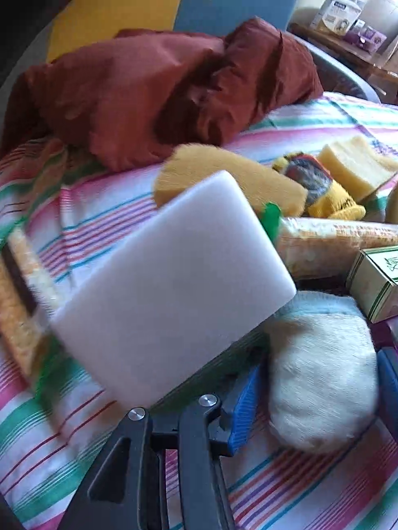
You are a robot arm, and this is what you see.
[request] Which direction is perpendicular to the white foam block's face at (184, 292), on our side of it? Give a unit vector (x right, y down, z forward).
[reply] x=0.01, y=0.13, z=-0.99
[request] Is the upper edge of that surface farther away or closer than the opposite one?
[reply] Closer.
